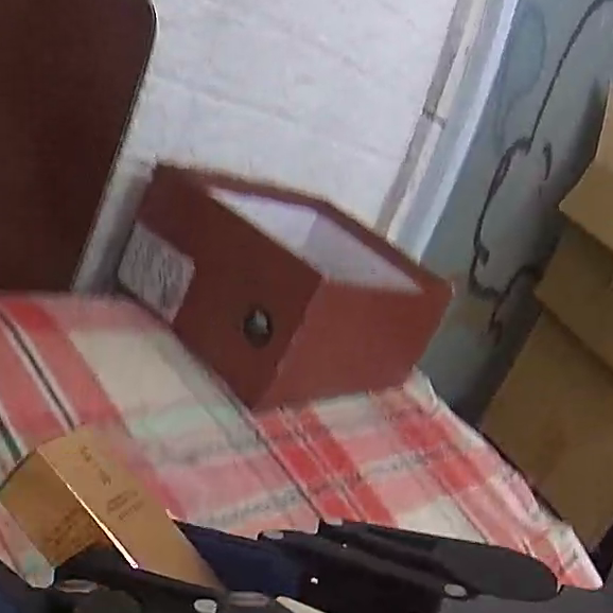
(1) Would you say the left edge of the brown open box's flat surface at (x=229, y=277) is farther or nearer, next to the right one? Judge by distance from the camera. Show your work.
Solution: Normal (right, down, forward): [-0.50, 0.01, -0.86]
Result: Farther
